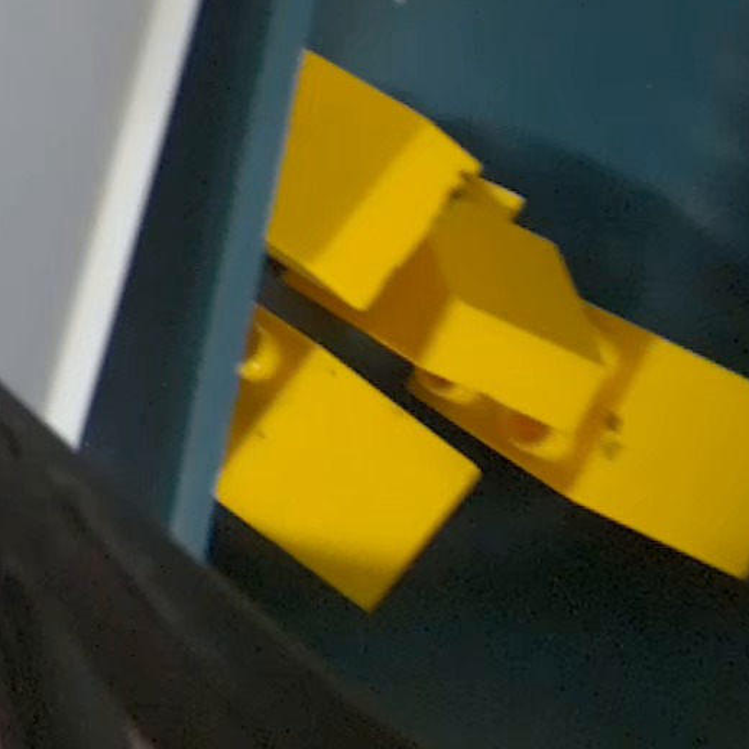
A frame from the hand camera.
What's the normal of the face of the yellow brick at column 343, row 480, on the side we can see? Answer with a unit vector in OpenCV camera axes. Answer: (0.61, 0.45, -0.65)
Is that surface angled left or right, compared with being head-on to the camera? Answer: right
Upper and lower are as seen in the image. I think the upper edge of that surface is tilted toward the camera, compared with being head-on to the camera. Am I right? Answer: yep
